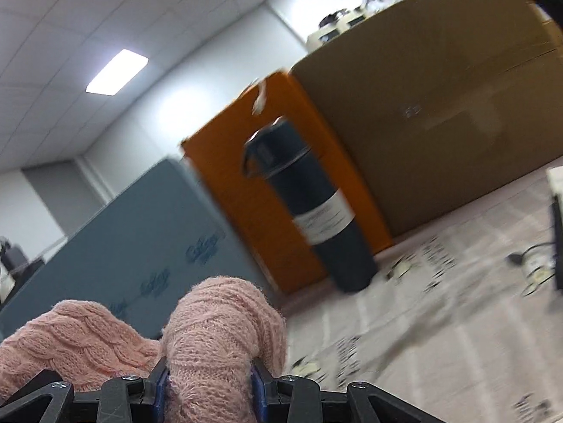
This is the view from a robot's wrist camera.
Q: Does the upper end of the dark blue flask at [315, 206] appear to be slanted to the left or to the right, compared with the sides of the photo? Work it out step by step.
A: Ends: upper [261, 129]; lower [363, 289]
Result: To the left
